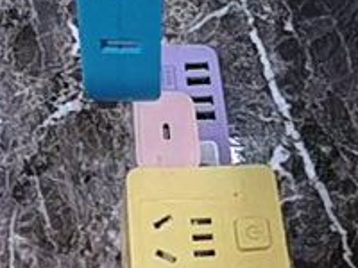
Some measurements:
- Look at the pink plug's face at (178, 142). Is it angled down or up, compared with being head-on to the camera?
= Up
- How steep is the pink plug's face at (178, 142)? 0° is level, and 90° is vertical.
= 4°
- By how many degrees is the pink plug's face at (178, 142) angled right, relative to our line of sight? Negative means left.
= 0
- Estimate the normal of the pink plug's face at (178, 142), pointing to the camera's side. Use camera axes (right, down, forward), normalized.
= x=0.01, y=-0.48, z=-0.88
